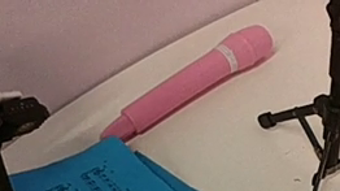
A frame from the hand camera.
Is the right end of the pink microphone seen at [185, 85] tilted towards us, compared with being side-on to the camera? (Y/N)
N
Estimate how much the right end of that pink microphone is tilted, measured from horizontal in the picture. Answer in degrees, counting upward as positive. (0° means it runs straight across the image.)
33
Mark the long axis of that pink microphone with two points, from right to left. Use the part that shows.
[269, 34] and [104, 141]
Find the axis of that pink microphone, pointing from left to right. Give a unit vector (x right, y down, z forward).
[0.78, -0.54, 0.31]
